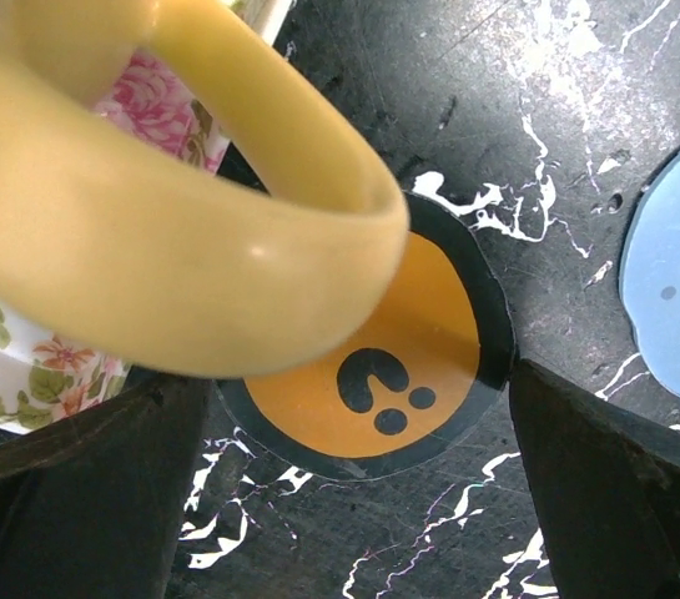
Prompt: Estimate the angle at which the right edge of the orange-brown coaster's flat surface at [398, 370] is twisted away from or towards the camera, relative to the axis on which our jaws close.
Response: 1 degree away

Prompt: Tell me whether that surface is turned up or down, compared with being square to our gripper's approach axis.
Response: up

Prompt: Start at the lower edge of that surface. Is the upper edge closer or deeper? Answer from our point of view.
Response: closer

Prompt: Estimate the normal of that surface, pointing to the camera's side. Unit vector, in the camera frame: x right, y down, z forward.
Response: (-0.03, 0.46, -0.89)

